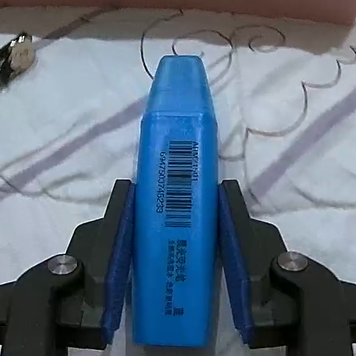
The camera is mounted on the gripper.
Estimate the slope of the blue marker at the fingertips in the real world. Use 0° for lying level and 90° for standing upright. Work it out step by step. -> Ends: upper (183, 55); lower (167, 346)
Axis, lower to upper (right, down, forward): x=0.05, y=-0.93, z=0.37
Up: x=-0.12, y=-0.46, z=-0.88
Result: 5°
